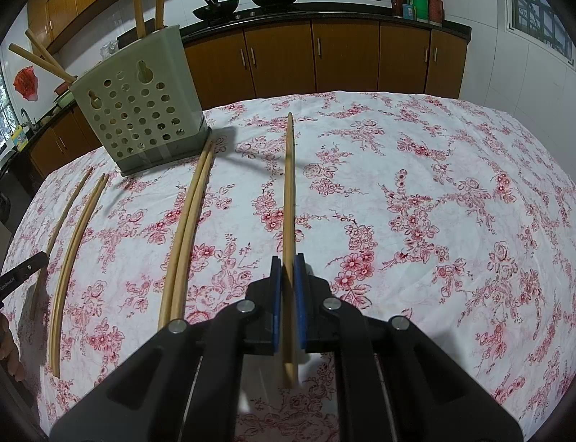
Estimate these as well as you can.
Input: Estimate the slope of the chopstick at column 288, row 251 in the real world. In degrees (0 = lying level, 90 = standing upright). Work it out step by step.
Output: Ends: lower column 286, row 387; upper column 290, row 112
Axis, upper to lower (right, down, forward): [-0.01, 0.81, -0.59]
Up: [-0.10, -0.60, -0.79]
Result: 1 degree
